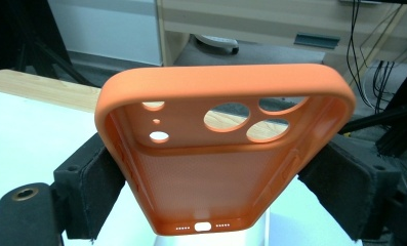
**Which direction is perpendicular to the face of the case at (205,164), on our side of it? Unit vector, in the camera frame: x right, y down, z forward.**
x=0.07, y=0.74, z=-0.66

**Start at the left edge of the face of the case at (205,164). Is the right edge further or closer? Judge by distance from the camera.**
further

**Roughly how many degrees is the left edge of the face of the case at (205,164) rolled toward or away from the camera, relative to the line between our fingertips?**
toward by 2 degrees

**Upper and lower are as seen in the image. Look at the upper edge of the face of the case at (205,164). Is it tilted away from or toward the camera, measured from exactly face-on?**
toward

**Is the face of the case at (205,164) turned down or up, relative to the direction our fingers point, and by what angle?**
down by 30 degrees

